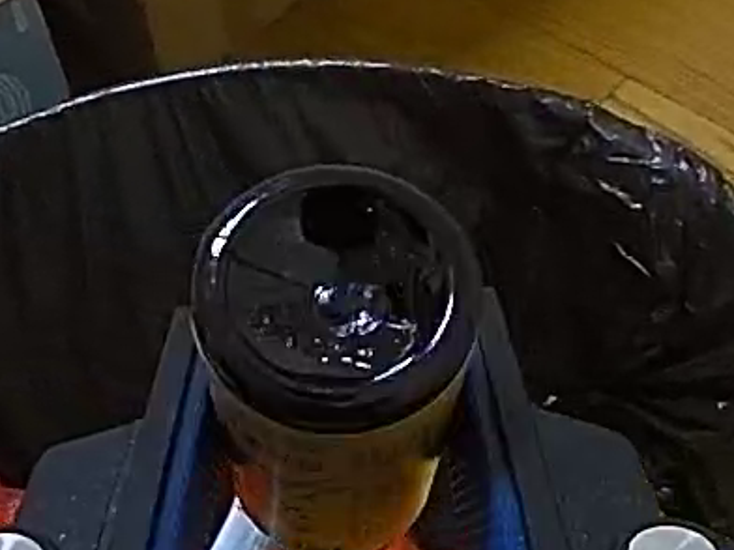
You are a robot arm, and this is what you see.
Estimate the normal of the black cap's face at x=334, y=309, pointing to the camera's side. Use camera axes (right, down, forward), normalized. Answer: x=0.10, y=-0.33, z=-0.94
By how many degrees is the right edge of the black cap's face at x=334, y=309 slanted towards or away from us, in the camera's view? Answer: 4 degrees away from us
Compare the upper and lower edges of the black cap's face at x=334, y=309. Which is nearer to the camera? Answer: the lower edge
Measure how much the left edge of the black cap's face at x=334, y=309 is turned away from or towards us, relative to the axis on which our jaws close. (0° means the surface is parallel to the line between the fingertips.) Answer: 4 degrees towards us
